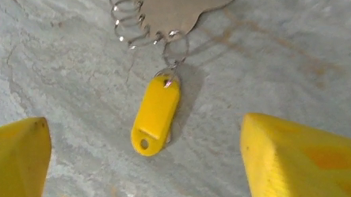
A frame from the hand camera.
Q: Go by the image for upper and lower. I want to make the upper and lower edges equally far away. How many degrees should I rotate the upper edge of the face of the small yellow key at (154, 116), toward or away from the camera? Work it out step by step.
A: Normal (right, down, forward): x=-0.38, y=-0.05, z=-0.92
Result: 0 degrees
